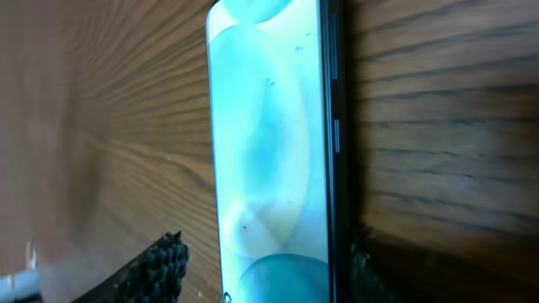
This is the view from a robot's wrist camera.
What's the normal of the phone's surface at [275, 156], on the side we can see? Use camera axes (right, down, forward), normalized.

[-0.67, 0.07, -0.74]

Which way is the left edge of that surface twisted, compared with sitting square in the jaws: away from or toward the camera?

Away from the camera

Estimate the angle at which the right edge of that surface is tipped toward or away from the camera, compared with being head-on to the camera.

Toward the camera by 41°

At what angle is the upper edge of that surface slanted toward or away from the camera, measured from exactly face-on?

Toward the camera by 7°

